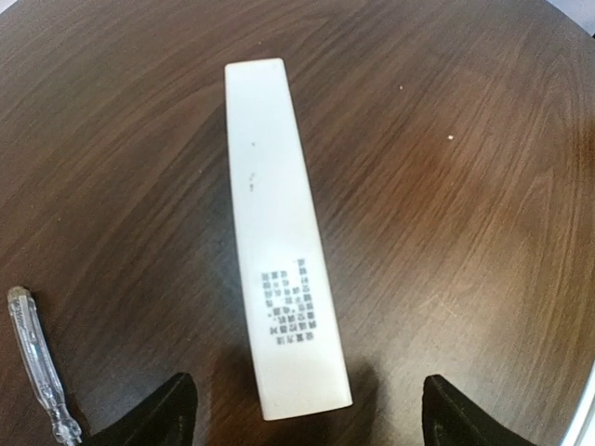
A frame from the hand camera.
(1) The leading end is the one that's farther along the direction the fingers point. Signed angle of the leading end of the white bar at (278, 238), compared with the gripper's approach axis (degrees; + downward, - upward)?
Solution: -46
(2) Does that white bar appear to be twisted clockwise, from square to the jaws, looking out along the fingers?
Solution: No.
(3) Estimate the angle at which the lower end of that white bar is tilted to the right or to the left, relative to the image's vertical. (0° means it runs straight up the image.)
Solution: 8° to the right.
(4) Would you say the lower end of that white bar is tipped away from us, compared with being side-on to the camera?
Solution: No.
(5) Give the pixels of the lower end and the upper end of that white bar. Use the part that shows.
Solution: (305, 414) and (256, 60)
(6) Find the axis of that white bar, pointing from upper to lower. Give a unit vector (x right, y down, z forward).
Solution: (0.15, 0.92, -0.37)
